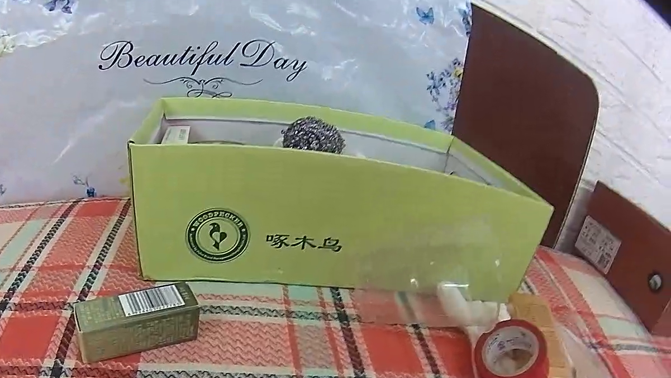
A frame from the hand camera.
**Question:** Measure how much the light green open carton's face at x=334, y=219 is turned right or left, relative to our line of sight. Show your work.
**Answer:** Normal (right, down, forward): x=0.24, y=0.40, z=-0.88
Result: Right by 16 deg

